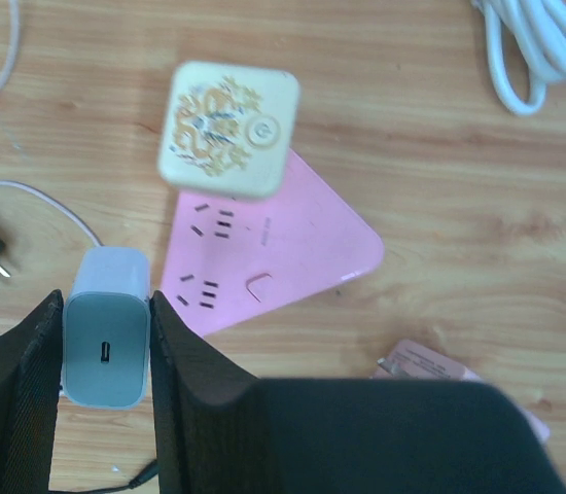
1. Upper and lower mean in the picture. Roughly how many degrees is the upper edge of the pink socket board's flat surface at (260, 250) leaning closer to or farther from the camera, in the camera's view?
3 degrees closer
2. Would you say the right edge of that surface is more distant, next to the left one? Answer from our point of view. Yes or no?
Yes
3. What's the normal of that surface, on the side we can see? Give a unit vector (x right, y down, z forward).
x=0.20, y=0.04, z=-0.98
